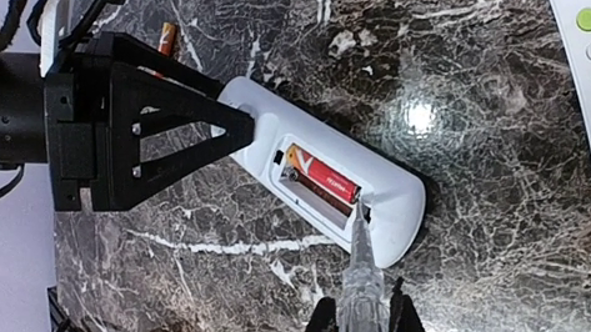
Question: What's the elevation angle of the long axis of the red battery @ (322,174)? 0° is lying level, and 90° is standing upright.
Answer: 0°.

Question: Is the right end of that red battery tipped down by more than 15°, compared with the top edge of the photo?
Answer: Yep.

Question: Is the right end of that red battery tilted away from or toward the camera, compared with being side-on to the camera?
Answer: Toward.

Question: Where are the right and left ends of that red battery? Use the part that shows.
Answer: (357,198) and (287,150)

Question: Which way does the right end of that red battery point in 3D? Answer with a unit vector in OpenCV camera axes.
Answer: x=0.66, y=0.47, z=-0.59

